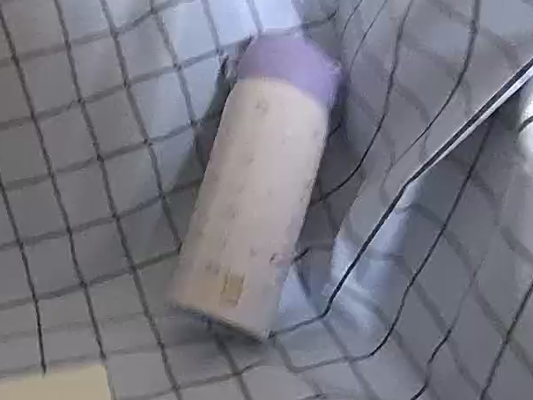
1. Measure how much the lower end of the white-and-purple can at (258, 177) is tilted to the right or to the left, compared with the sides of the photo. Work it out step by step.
Ends: lower (218, 326); upper (290, 30)
Result: To the left by 14°.
